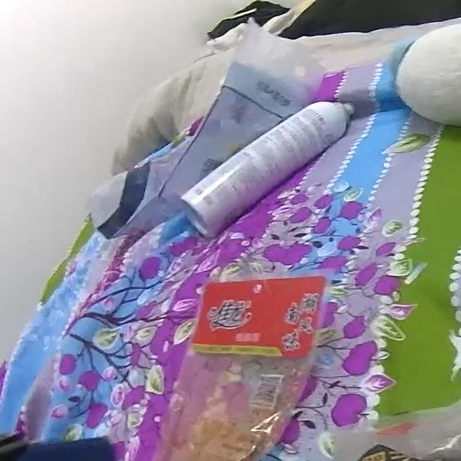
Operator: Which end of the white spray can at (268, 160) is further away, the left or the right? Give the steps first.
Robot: Ends: left (192, 223); right (351, 105)
Axis, right to left (right, down, forward): x=-0.73, y=0.63, z=-0.26
Result: The right end.
